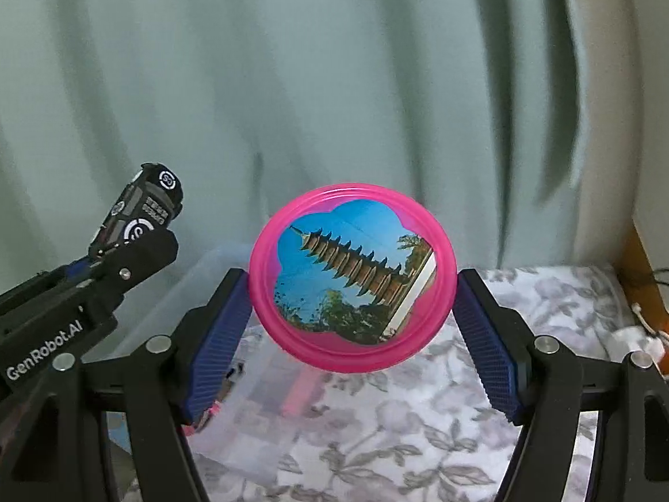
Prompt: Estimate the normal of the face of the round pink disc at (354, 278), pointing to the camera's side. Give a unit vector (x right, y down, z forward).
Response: [-0.09, -0.40, -0.91]

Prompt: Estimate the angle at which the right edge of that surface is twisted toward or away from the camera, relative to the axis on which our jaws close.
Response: Toward by 3°

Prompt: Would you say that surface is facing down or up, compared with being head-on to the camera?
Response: Up

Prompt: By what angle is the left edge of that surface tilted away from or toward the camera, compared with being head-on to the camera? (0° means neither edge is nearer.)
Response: Away by 2°

